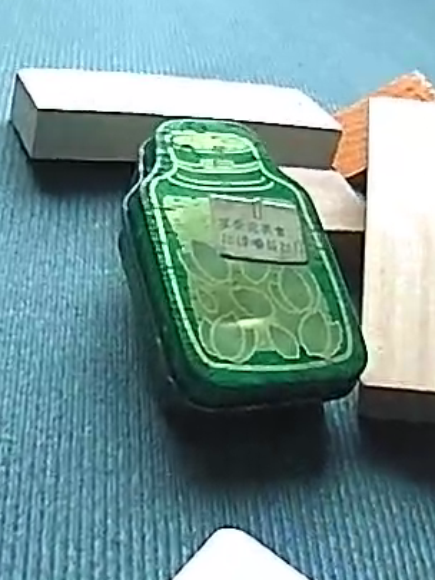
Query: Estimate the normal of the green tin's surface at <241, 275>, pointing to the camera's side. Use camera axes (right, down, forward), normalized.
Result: (0.36, -0.51, -0.78)
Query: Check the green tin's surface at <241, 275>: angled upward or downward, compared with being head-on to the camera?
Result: up
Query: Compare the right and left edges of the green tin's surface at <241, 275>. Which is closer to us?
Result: left
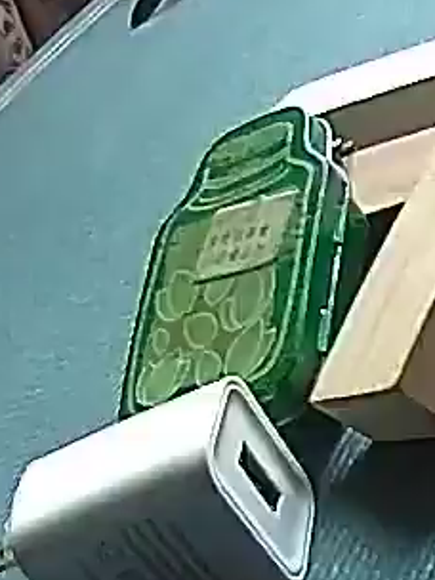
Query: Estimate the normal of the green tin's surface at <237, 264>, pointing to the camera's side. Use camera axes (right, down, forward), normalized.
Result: (-0.58, -0.53, -0.61)
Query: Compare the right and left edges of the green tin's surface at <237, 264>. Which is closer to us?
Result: right
